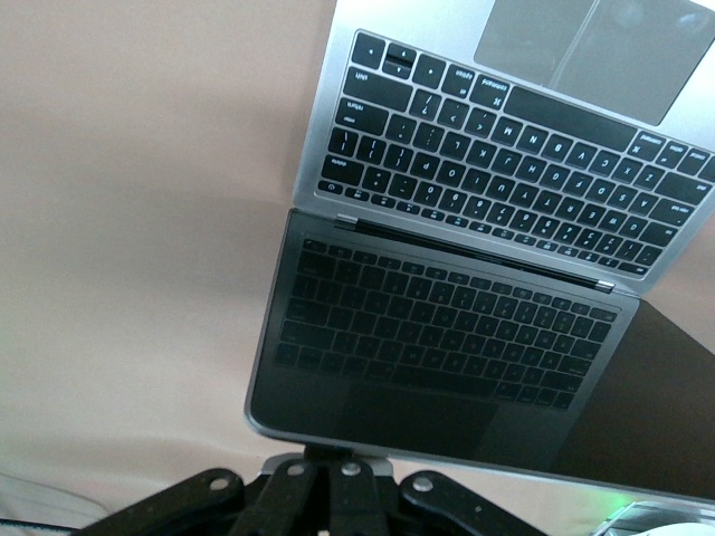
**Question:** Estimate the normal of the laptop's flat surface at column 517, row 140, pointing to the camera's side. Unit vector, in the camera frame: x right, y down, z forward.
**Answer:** x=0.04, y=0.54, z=-0.84

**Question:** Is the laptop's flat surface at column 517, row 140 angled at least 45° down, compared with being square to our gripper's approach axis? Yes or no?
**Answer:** No

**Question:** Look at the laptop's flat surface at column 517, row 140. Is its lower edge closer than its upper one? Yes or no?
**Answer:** No

